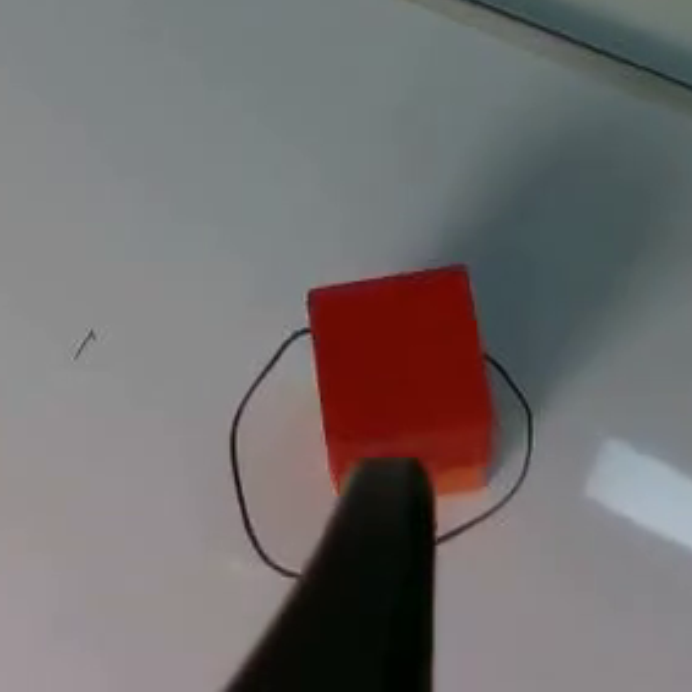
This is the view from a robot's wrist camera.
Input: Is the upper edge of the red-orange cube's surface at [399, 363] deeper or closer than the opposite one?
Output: deeper
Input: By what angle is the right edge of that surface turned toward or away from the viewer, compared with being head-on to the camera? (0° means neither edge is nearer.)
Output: toward the viewer by 2 degrees
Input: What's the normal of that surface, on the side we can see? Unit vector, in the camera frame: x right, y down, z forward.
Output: (-0.07, -0.23, -0.97)
